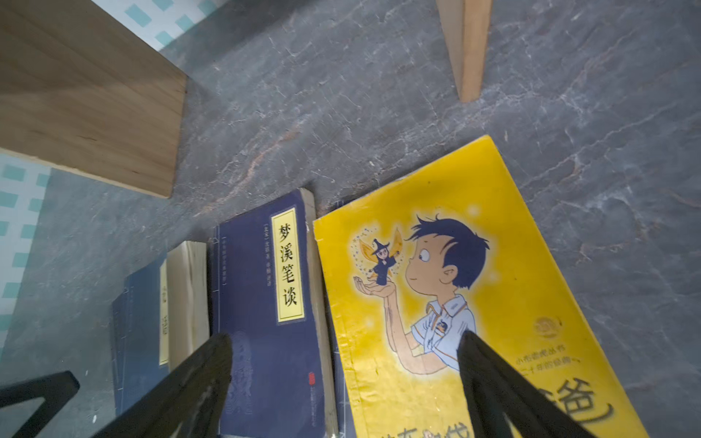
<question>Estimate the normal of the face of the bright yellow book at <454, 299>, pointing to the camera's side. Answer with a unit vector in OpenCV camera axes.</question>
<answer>x=-0.48, y=-0.16, z=-0.86</answer>
